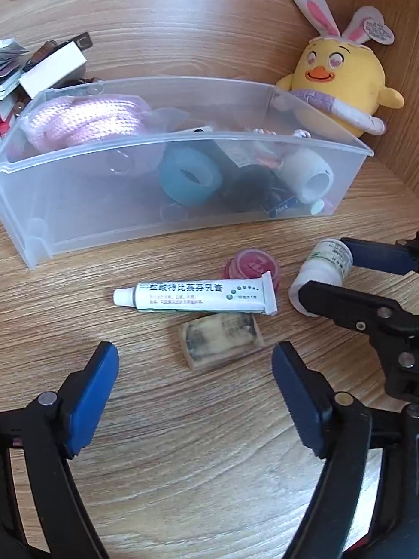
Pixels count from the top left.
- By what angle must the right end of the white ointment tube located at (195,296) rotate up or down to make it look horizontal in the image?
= 0 deg.
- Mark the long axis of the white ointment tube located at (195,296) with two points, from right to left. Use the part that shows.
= (277,295) and (113,296)
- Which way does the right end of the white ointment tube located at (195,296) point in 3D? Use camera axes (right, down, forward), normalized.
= (1.00, -0.01, 0.01)
